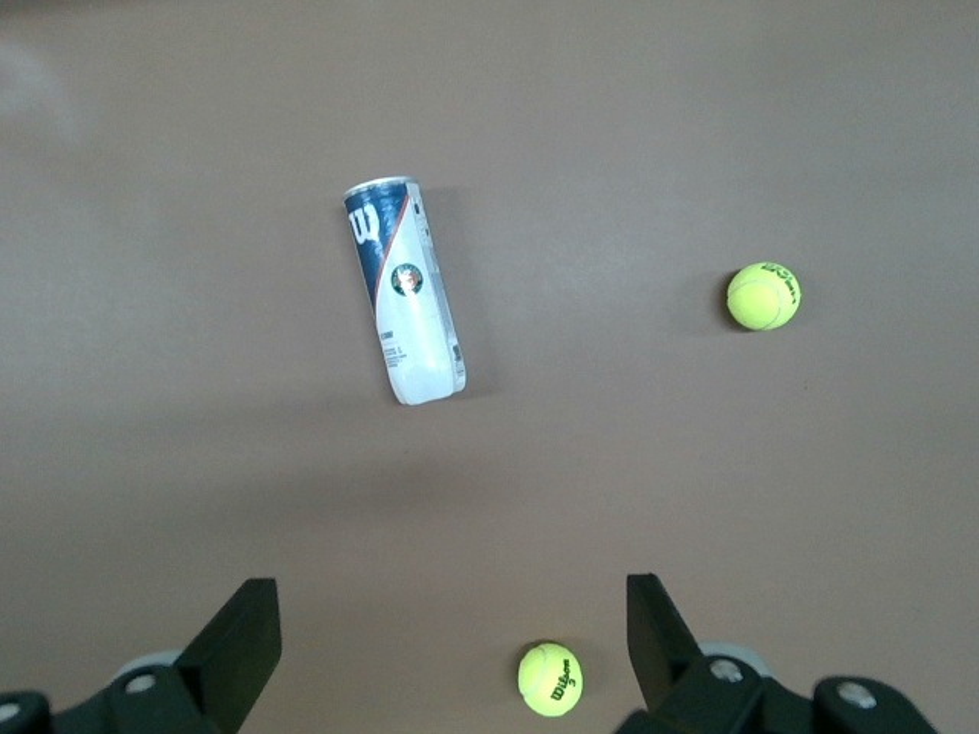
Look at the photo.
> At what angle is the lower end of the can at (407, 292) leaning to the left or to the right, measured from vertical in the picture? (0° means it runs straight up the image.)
13 degrees right.
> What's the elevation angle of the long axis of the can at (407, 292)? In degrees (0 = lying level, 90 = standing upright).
1 degree.
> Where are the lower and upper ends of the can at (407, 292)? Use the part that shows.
(432, 400) and (382, 178)
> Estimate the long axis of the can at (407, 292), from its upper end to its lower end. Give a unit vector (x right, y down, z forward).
[0.21, 0.97, 0.10]
